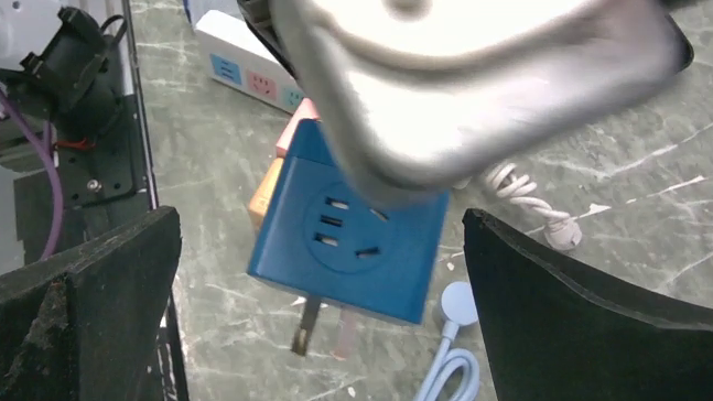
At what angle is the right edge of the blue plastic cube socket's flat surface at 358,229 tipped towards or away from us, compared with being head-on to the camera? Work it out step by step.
Normal (right, down, forward): [0.02, -0.23, -0.97]
Result: away from us by 2 deg
